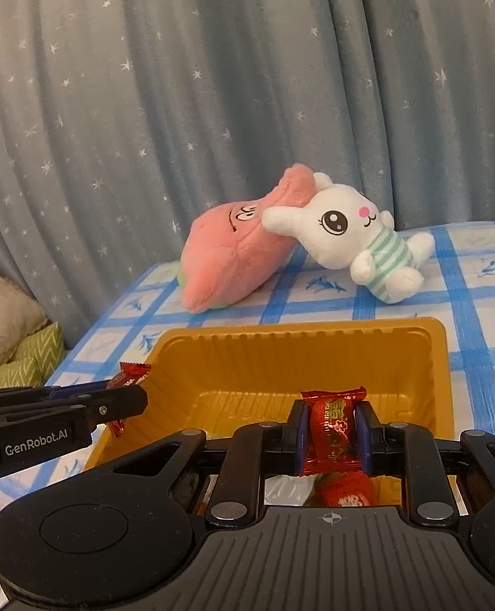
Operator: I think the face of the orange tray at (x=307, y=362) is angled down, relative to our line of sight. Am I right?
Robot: yes
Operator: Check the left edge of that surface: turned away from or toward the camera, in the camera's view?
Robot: away from the camera
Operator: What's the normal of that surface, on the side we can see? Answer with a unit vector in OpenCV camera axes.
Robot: x=-0.41, y=0.41, z=-0.82
